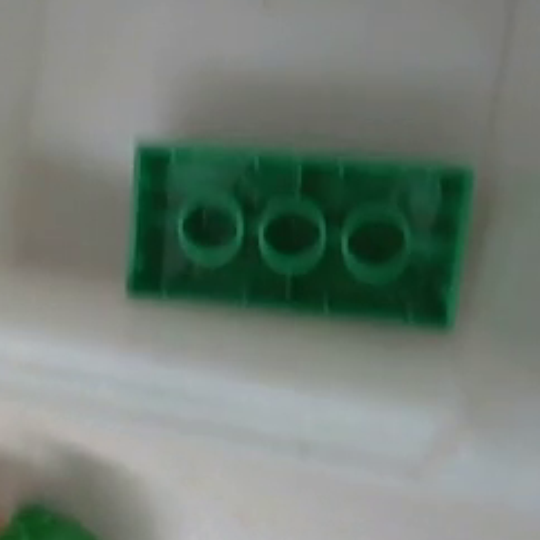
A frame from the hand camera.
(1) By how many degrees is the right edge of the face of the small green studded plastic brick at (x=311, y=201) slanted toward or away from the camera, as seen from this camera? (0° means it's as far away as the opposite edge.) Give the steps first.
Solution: Normal (right, down, forward): (-0.04, 0.13, -0.99)
Result: 0 degrees.
